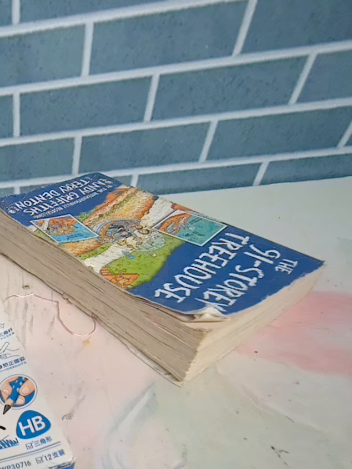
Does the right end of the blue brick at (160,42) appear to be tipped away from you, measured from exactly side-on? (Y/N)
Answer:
Y
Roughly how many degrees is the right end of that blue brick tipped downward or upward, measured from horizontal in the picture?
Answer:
5 deg up
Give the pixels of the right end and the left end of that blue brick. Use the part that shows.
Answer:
(237,35) and (92,48)
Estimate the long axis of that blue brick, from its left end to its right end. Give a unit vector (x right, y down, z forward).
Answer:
(0.93, 0.05, 0.37)
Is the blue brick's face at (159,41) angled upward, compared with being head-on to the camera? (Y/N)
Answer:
N
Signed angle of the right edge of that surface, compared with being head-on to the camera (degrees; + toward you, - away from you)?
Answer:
-16
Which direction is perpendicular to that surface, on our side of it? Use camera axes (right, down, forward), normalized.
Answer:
(0.30, 0.50, -0.81)
